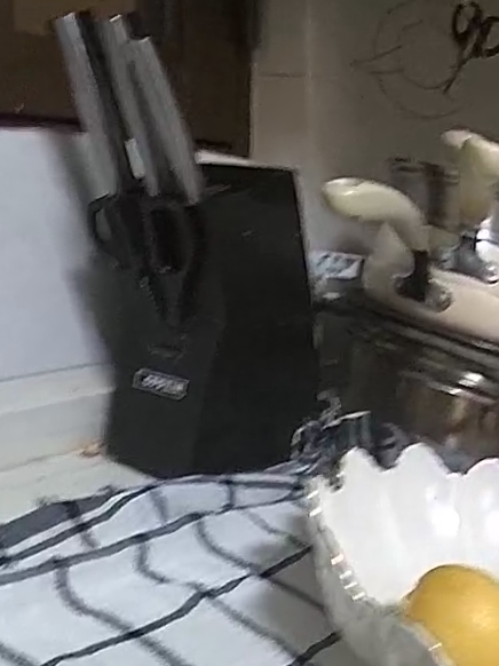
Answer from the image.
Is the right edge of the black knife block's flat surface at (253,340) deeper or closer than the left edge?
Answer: deeper
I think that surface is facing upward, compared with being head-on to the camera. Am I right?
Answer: no
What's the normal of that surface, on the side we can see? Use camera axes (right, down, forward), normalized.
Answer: (0.78, 0.20, -0.59)
